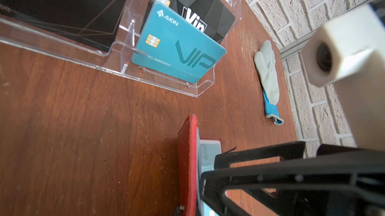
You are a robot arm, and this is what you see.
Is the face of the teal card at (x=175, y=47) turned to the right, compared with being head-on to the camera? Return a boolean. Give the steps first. Normal (right, down, forward): (0.27, 0.84, -0.47)
Result: true
